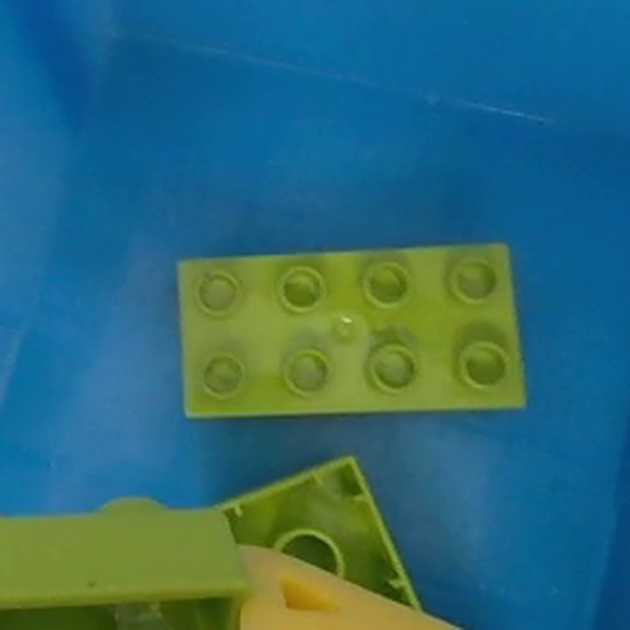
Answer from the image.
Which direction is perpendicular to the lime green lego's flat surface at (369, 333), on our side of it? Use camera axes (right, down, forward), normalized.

(0.10, -0.15, -0.98)

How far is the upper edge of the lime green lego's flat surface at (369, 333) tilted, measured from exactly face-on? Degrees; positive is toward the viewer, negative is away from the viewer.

-8

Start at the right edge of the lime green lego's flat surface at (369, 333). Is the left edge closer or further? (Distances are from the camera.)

Closer.

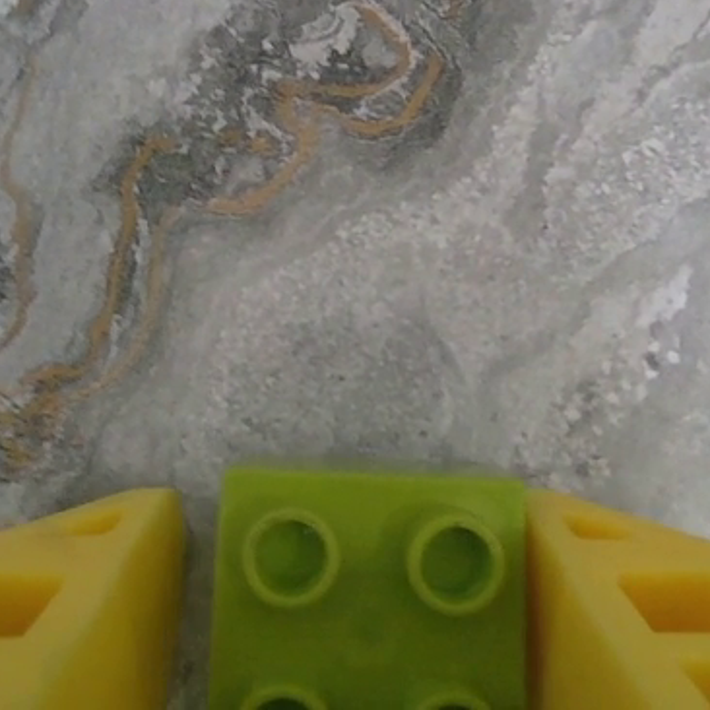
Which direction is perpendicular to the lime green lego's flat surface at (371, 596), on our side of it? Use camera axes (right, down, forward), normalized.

(-0.01, -0.06, -1.00)

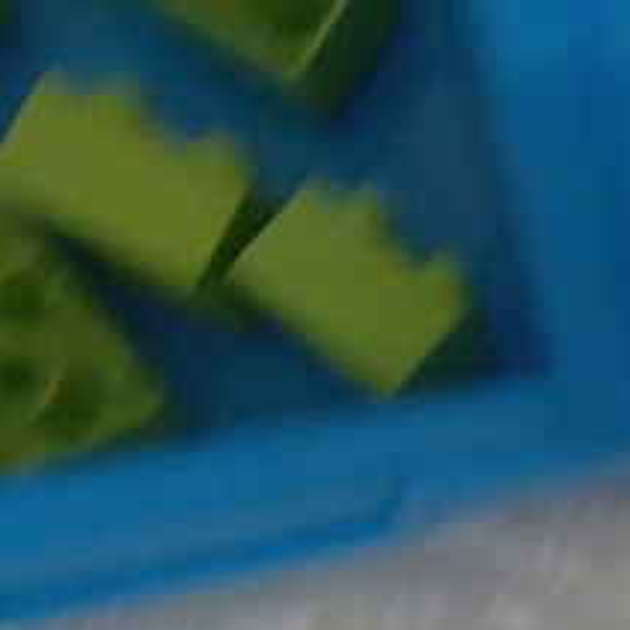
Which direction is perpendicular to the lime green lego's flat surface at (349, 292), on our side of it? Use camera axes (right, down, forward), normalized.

(-0.25, -0.30, -0.92)

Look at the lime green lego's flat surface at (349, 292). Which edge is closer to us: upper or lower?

The lower edge.

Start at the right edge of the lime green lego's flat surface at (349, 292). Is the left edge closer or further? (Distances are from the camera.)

Further.

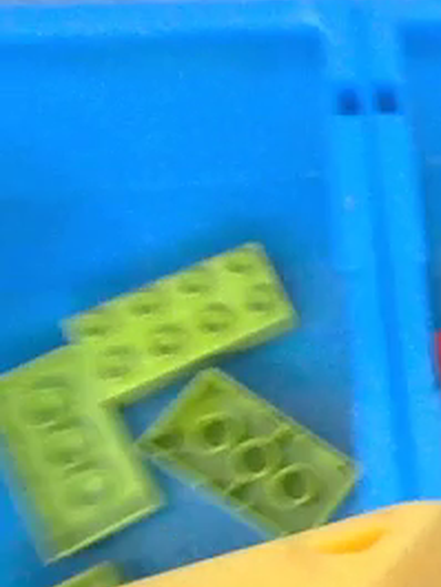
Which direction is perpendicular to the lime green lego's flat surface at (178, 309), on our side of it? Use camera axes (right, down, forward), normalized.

(-0.22, -0.25, -0.94)

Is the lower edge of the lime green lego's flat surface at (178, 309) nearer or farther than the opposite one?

Nearer.

